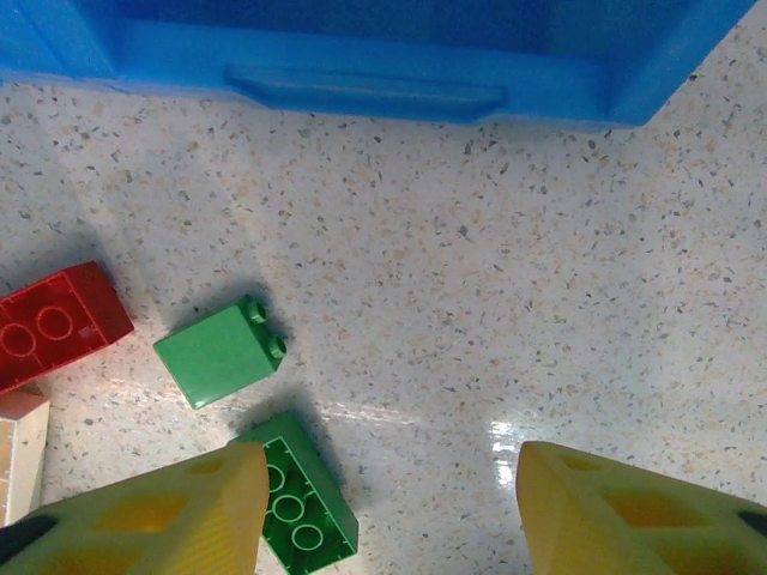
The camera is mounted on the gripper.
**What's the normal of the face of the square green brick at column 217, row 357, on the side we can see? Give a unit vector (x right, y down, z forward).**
x=0.02, y=0.23, z=-0.97

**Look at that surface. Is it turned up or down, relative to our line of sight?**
Down.

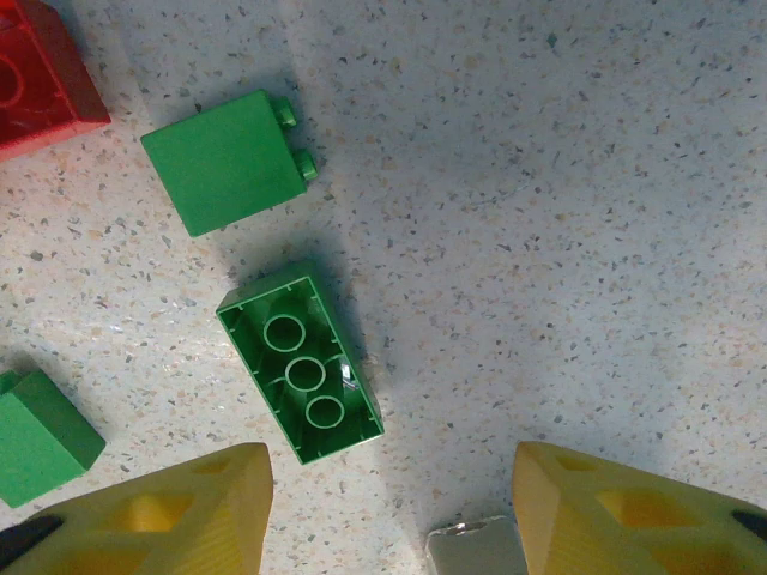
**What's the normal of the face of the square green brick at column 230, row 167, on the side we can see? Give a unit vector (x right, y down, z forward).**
x=0.10, y=0.32, z=-0.94

